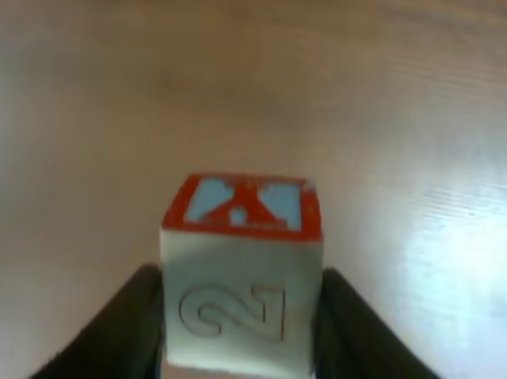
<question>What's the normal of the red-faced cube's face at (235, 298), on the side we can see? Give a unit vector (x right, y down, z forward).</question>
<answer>x=-0.09, y=0.35, z=-0.93</answer>
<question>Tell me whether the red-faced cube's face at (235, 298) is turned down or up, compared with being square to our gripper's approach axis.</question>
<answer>up</answer>
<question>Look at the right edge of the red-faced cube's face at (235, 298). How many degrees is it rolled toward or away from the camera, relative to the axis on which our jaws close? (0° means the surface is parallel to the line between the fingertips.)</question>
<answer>toward the camera by 7°</answer>
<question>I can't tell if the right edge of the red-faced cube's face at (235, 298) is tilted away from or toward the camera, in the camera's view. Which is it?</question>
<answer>toward the camera</answer>
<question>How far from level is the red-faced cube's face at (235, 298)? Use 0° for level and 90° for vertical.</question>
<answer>7°</answer>
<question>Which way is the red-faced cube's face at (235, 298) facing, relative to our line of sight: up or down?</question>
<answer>down</answer>
